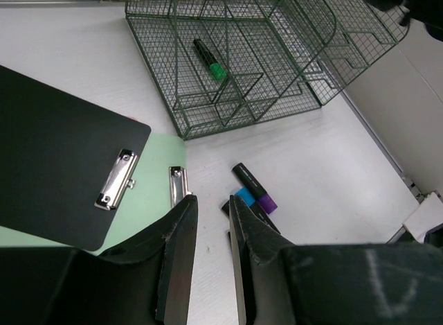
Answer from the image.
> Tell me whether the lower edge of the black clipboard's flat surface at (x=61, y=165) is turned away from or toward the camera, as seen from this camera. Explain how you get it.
Normal (right, down, forward): [0.38, -0.43, -0.82]
Result: Toward the camera
